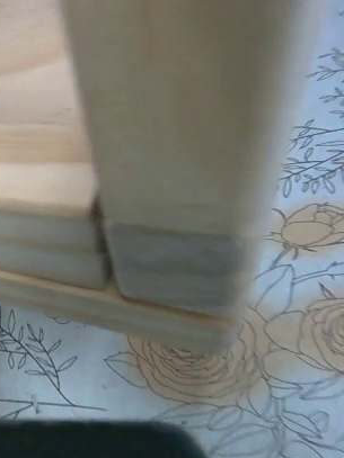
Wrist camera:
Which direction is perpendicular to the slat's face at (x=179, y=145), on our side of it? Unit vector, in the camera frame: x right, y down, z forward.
x=-0.20, y=0.81, z=-0.55
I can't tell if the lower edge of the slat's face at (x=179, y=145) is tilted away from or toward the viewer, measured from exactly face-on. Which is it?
Away
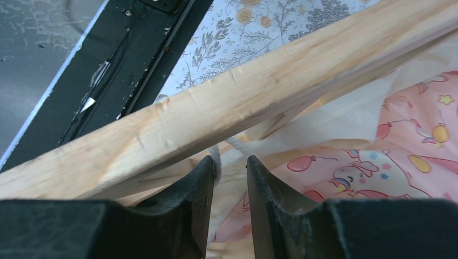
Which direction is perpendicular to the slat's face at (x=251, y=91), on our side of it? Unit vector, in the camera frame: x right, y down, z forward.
x=0.01, y=-0.15, z=-0.99
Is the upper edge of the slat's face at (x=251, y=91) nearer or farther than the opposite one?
Farther
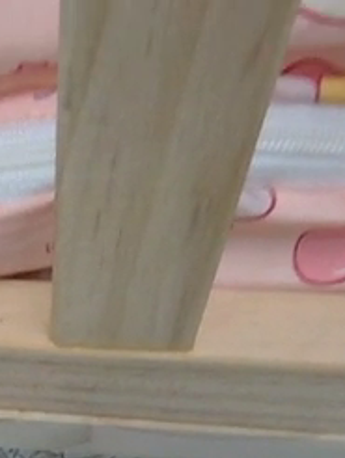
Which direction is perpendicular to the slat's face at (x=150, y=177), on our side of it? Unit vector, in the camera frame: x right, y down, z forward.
x=0.04, y=0.74, z=-0.67
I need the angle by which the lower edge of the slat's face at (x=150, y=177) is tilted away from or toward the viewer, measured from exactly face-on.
Away by 45°
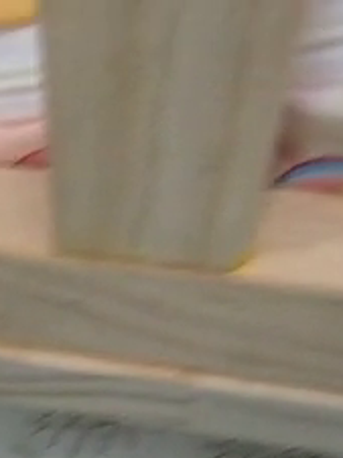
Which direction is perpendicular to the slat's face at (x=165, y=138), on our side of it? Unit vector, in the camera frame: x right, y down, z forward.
x=-0.12, y=0.75, z=-0.65
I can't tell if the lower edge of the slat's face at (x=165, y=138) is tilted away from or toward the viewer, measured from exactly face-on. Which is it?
Away
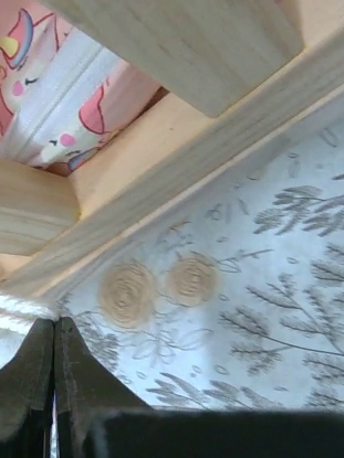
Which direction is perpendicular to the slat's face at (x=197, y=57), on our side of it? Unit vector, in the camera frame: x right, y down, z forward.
x=0.40, y=0.85, z=-0.35
